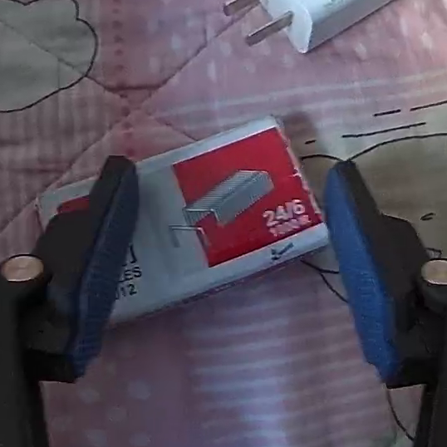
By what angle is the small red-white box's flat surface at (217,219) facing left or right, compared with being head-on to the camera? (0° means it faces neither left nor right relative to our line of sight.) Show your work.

Normal (right, down, forward): [-0.02, -0.12, -0.99]
Result: 2° left

